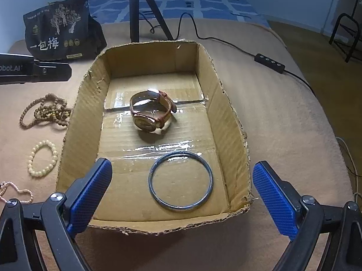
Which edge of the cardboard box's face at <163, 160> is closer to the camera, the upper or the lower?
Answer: the lower edge
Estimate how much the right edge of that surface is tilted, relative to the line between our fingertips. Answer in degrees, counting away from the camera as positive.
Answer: 0
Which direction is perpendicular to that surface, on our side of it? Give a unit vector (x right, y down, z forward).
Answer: (0.00, -0.54, -0.84)
